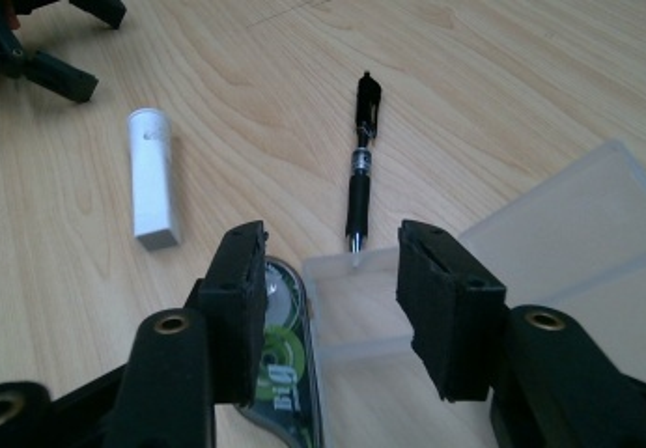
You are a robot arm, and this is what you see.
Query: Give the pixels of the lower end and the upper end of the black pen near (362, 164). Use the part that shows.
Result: (353, 251) and (370, 72)
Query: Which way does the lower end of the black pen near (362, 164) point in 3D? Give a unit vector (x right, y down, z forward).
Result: (-0.12, 0.83, -0.55)
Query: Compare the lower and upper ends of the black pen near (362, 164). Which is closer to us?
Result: Lower
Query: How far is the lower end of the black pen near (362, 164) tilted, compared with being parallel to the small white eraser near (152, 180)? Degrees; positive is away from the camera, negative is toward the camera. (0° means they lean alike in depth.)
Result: -8
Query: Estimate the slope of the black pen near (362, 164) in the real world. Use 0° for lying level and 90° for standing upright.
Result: 1°
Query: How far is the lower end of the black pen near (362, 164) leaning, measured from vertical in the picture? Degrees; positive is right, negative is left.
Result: -5
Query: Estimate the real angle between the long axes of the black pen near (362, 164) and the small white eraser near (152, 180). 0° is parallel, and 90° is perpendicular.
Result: 23°
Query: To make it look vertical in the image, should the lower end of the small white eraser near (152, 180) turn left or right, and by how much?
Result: Turn it left by 5°
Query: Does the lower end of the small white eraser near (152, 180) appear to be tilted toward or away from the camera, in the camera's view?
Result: Toward
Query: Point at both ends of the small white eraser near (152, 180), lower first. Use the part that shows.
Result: (157, 249) and (146, 109)
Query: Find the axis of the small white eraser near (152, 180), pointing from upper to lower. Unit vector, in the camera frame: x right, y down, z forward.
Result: (0.27, 0.83, -0.48)
